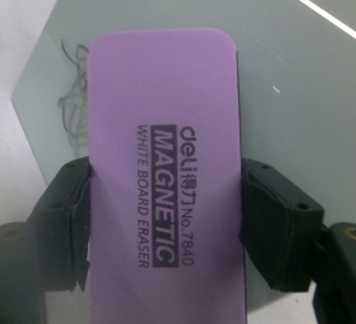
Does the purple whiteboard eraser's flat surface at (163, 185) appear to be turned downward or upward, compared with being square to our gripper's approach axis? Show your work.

Normal (right, down, forward): [0.05, -0.05, -1.00]
Fingers: [-0.13, -0.31, 0.94]
Result: upward

